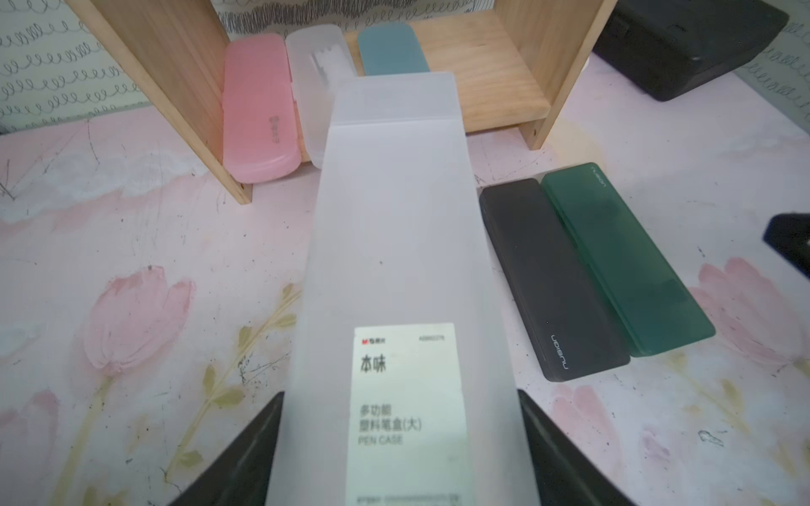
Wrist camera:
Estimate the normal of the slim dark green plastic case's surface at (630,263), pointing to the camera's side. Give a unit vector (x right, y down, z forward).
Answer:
(-0.05, -0.44, -0.90)
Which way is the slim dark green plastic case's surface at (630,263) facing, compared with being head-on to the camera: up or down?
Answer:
Up.
